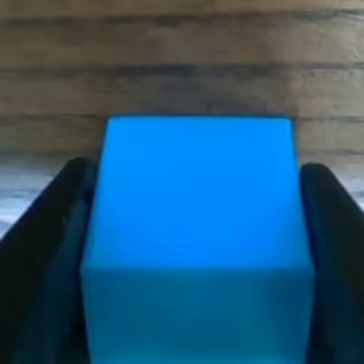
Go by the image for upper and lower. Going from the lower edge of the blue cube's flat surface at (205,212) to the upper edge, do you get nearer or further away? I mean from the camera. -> Further away.
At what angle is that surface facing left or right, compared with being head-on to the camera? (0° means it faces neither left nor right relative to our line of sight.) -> 2 degrees right.
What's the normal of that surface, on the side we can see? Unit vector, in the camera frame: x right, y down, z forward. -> x=0.01, y=-0.71, z=-0.70
